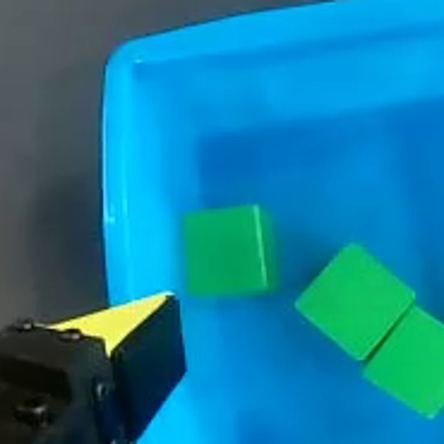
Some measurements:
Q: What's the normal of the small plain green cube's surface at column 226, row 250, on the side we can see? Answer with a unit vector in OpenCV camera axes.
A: x=-0.30, y=-0.04, z=-0.95
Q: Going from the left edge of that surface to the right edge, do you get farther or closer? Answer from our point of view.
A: Closer
